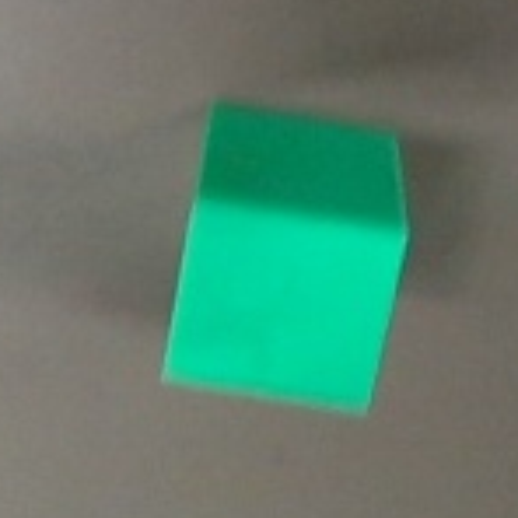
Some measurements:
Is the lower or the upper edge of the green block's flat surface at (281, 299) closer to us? Upper.
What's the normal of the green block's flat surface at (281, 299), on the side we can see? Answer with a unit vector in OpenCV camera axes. x=-0.05, y=0.45, z=-0.89
